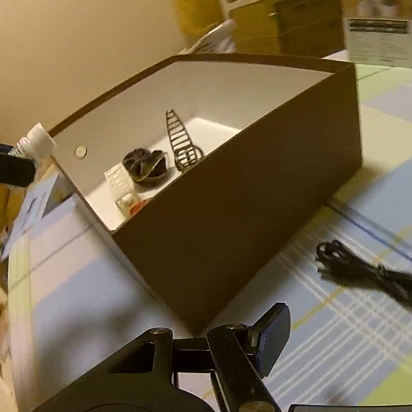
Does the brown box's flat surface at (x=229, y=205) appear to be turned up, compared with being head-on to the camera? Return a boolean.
false
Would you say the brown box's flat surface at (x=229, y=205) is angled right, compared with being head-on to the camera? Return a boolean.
true
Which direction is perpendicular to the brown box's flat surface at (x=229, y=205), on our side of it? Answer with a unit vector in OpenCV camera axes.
x=0.57, y=0.32, z=-0.75
